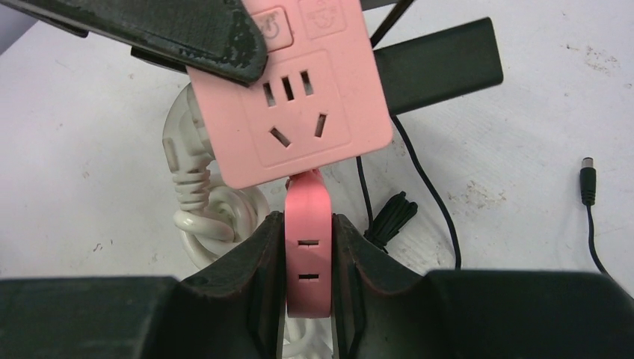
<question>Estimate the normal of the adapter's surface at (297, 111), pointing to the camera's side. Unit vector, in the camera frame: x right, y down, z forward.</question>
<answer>x=0.03, y=0.21, z=-0.98</answer>
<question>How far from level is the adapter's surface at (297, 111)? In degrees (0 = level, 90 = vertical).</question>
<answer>35°</answer>
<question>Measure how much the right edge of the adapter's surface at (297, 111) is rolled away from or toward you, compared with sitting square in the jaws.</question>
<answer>Away by 1°</answer>
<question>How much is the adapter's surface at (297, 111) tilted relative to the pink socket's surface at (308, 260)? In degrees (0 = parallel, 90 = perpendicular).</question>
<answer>3°</answer>
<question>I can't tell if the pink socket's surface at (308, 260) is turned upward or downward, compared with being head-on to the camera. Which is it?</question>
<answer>Down</answer>
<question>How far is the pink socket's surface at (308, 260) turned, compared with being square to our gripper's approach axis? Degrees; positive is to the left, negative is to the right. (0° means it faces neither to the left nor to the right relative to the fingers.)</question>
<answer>0</answer>
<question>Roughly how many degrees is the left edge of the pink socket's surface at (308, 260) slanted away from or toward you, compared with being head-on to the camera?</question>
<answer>0°</answer>
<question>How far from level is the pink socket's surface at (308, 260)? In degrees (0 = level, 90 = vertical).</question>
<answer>32°</answer>
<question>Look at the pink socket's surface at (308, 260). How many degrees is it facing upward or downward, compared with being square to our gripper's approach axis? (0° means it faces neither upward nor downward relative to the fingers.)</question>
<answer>Up by 42°</answer>
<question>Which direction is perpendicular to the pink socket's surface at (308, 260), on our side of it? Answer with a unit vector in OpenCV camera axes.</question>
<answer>x=0.02, y=0.15, z=-0.99</answer>
